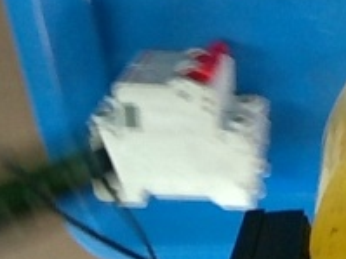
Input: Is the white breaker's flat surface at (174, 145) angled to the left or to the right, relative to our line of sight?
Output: left
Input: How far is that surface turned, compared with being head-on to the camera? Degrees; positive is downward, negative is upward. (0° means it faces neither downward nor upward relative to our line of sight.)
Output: 33
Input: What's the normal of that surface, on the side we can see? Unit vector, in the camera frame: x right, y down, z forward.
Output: (-0.23, 0.52, -0.82)
